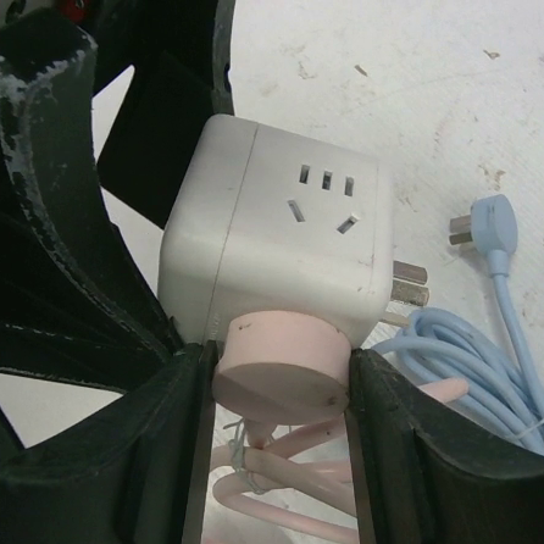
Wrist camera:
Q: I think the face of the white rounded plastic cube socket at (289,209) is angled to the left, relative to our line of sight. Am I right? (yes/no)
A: no
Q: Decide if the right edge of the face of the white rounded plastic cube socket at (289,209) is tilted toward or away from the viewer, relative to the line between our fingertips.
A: away
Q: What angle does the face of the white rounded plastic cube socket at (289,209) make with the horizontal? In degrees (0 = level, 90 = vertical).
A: 27°
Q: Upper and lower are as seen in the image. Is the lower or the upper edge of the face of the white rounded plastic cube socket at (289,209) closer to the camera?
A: lower
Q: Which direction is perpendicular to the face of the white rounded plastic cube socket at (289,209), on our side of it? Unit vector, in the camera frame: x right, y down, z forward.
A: [0.17, -0.58, -0.79]
